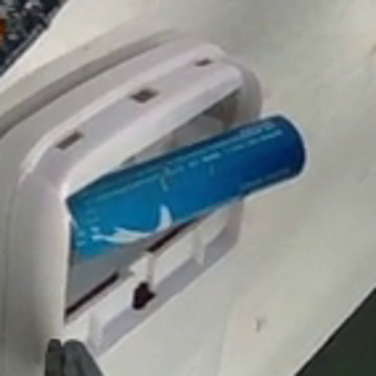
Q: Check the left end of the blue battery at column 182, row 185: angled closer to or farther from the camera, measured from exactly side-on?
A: Closer.
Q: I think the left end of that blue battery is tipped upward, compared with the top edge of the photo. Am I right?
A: No.
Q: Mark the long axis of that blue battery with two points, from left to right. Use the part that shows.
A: column 65, row 231 and column 301, row 137
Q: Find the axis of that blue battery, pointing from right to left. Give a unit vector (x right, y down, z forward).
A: [-0.75, 0.30, -0.59]
